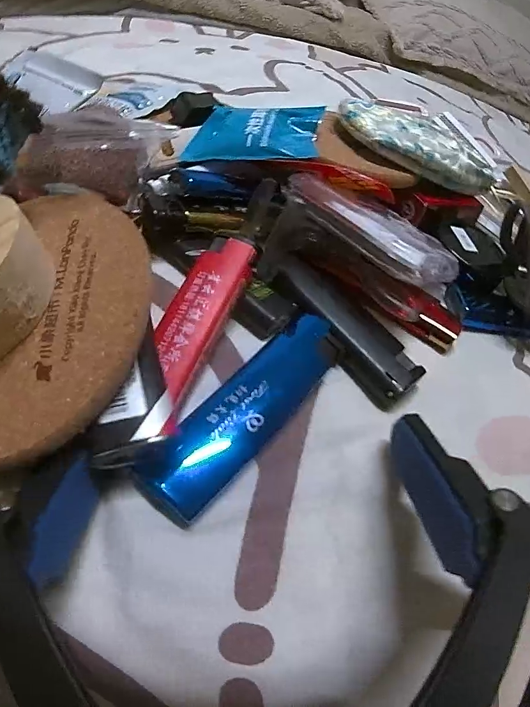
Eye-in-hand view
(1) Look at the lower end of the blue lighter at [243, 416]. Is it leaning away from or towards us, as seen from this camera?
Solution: Towards us.
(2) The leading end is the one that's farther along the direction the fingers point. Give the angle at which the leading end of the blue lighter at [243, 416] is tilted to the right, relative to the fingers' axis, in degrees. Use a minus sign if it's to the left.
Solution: 40
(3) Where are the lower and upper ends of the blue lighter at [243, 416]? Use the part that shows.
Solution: [156, 506] and [327, 322]
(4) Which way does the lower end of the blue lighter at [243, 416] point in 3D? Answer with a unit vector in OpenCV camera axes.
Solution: x=-0.58, y=0.59, z=-0.56
